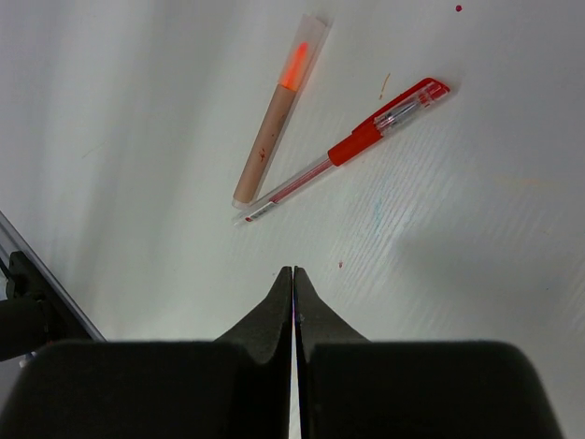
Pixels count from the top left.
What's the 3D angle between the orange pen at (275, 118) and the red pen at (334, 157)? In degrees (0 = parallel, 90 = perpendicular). 35°
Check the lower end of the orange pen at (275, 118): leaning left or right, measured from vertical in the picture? Left
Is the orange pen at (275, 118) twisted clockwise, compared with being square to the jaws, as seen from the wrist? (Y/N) Y
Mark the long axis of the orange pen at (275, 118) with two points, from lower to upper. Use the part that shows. (239, 208) and (316, 18)
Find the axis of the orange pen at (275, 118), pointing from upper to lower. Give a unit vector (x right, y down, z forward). x=-0.40, y=0.87, z=0.29
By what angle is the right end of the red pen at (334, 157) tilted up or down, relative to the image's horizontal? Up by 35°
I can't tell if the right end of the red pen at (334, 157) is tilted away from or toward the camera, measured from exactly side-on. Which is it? Toward the camera
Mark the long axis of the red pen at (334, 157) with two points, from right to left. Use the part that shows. (444, 81) and (236, 225)
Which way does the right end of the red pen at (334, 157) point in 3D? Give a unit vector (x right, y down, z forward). x=0.70, y=-0.43, z=-0.57
